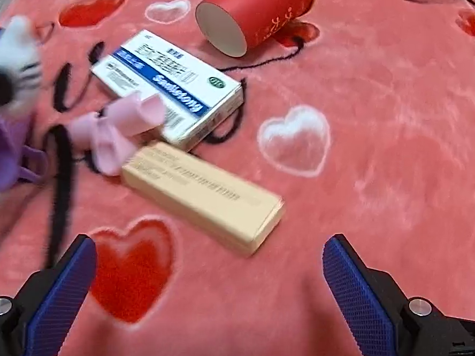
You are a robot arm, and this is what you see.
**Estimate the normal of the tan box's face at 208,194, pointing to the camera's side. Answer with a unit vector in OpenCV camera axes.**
(-0.14, -0.56, -0.82)

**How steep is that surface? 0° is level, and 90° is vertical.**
5°

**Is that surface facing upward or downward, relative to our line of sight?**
Upward

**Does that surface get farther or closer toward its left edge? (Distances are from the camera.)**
Farther

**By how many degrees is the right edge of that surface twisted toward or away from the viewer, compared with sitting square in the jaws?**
Toward the viewer by 13°

